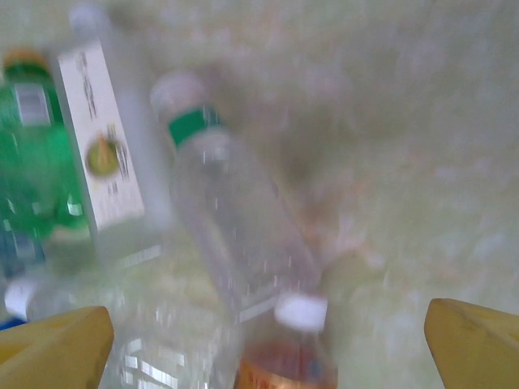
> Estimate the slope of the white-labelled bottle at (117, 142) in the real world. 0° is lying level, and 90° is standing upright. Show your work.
Ends: lower (142, 259); upper (87, 3)
Axis, upper to lower (right, down, forward): (0.29, 0.94, -0.20)
Up: (-0.18, -0.15, -0.97)
Result: 0 degrees.
